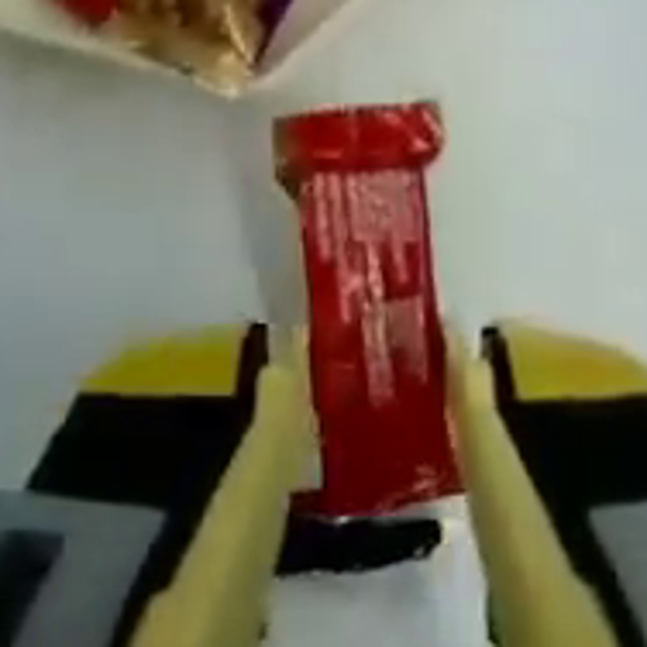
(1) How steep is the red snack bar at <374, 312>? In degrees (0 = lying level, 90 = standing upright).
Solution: 0 degrees
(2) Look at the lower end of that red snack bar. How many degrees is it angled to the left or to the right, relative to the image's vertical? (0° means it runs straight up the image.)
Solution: right by 6 degrees
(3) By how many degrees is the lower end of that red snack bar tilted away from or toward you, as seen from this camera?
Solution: toward by 1 degree
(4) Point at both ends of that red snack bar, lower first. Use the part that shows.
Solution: <394, 512> and <355, 109>
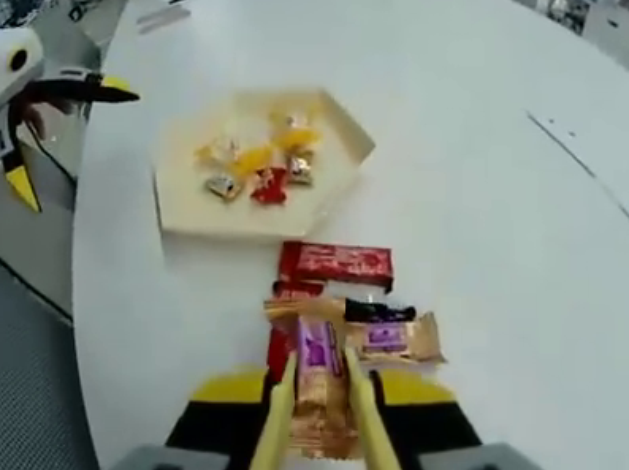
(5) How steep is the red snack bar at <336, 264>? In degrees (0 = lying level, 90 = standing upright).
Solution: 2 degrees
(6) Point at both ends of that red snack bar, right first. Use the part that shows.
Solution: <394, 268> and <279, 259>
